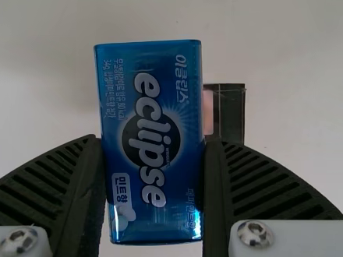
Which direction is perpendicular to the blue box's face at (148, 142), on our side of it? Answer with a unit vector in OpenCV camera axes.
x=-0.01, y=0.15, z=-0.99

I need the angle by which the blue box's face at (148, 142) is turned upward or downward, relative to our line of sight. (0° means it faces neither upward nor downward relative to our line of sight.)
11 degrees down.

